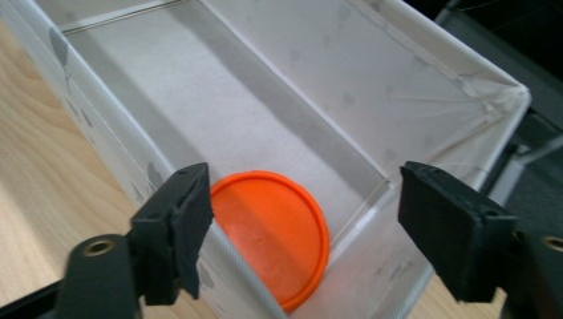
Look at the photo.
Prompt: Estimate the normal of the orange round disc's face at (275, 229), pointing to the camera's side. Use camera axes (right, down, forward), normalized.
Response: (0.21, -0.46, -0.86)

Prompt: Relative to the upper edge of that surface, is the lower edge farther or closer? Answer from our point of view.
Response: closer

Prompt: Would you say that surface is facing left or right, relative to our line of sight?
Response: right

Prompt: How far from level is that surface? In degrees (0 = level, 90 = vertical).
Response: 2 deg

